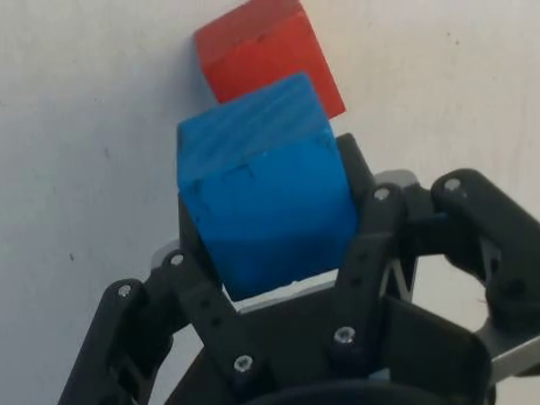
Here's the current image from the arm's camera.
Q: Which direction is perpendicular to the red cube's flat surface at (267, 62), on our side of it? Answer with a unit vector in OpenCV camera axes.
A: [0.11, 0.44, -0.89]
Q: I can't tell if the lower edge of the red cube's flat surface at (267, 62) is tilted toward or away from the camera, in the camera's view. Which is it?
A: away from the camera
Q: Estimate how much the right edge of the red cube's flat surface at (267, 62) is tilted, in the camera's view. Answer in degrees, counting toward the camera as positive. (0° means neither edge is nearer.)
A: -6
